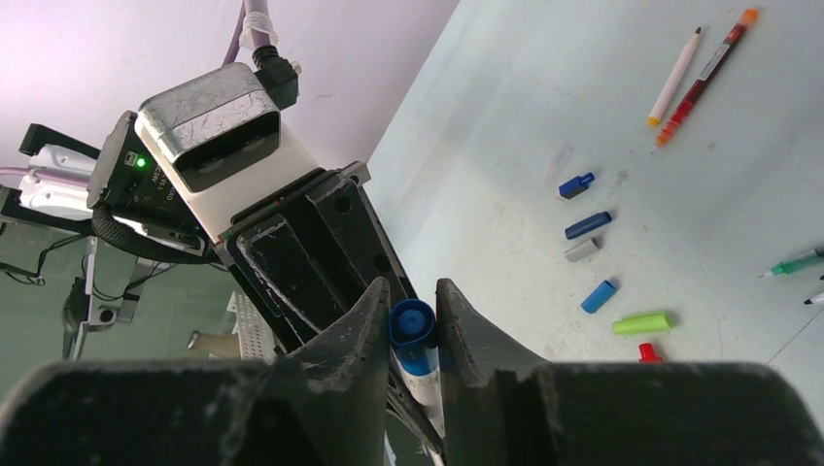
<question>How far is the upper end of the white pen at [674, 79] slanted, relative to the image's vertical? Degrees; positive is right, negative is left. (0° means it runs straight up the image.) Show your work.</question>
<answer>Ends: upper [700, 27]; lower [650, 125]
Result: 27</answer>
